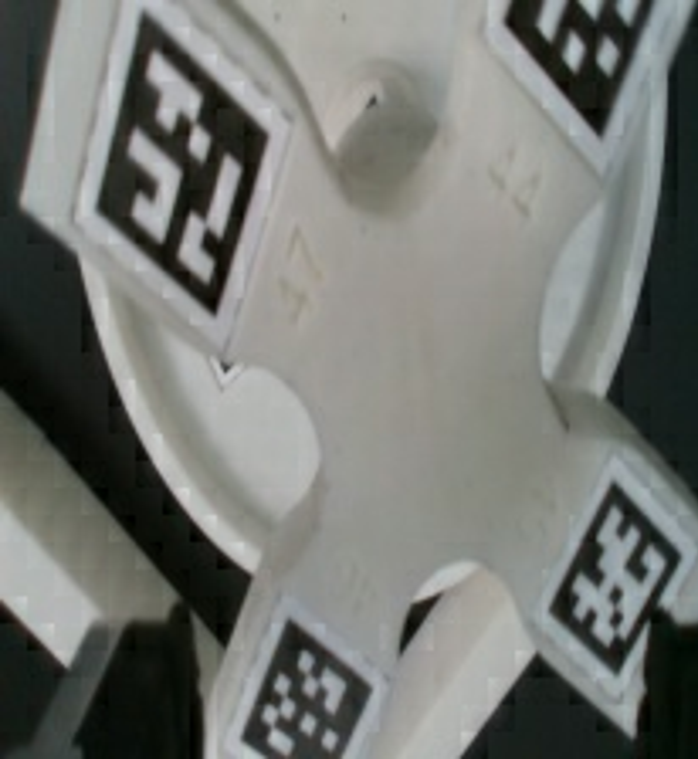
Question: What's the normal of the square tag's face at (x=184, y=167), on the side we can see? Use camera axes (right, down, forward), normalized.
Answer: (0.02, 0.43, -0.90)

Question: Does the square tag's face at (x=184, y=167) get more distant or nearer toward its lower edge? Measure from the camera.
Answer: more distant

